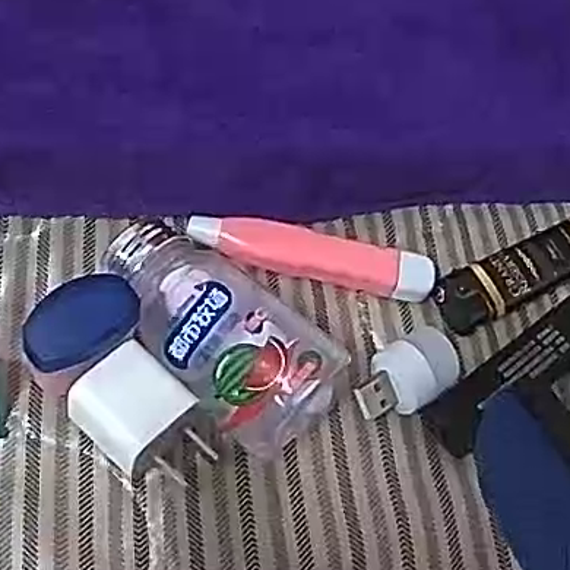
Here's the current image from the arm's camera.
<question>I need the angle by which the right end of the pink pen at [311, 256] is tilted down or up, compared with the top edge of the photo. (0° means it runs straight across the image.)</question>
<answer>13° down</answer>
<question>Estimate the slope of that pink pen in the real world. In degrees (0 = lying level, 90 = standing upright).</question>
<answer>1°</answer>
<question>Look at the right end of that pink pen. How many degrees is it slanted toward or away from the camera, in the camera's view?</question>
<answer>6° away</answer>
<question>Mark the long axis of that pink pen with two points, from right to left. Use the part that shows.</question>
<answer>[435, 284] and [187, 227]</answer>
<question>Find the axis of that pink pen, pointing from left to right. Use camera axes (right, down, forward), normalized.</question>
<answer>[0.97, 0.23, 0.08]</answer>
